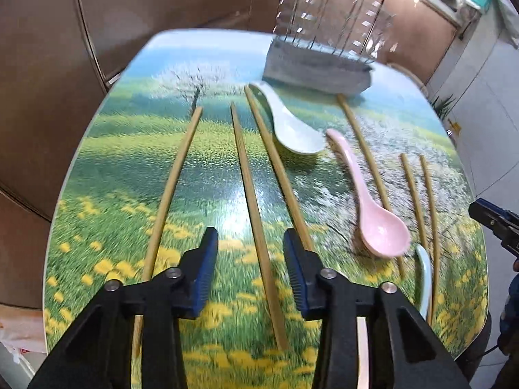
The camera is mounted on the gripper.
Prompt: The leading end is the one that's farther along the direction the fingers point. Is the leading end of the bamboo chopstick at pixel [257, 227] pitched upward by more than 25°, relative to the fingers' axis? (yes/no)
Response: yes

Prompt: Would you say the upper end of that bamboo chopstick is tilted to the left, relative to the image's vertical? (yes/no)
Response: yes

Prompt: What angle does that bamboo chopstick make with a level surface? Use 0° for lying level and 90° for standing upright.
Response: 3°

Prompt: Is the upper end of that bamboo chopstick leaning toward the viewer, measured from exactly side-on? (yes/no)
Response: no

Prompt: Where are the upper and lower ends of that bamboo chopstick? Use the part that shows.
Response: [231, 102] and [283, 349]

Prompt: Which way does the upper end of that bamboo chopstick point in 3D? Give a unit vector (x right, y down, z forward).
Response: (-0.20, -0.87, 0.45)

